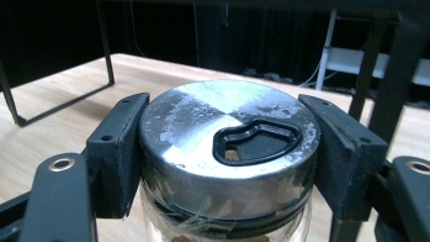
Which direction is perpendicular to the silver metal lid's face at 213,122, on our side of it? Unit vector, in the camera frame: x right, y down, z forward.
[0.02, -0.81, -0.58]
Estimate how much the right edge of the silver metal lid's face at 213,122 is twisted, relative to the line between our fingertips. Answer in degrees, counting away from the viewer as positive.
-1
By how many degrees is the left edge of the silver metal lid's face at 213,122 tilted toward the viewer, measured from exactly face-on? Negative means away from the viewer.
2
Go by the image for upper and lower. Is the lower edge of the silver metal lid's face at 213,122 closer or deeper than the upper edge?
Closer
